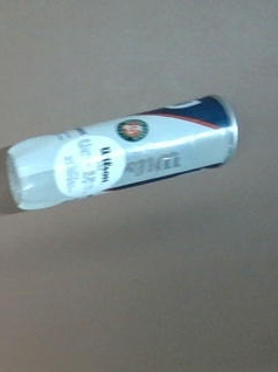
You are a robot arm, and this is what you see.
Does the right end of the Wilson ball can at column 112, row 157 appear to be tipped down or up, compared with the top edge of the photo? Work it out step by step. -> Ends: right column 237, row 124; left column 9, row 184
Result: Up
